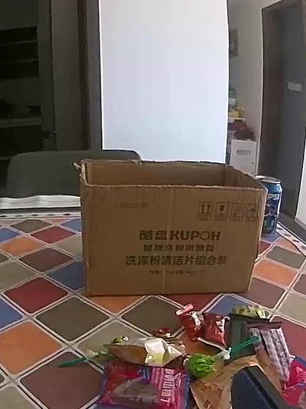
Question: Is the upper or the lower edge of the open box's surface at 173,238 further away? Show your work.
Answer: Normal (right, down, forward): x=0.16, y=0.34, z=-0.93
Result: The lower edge.

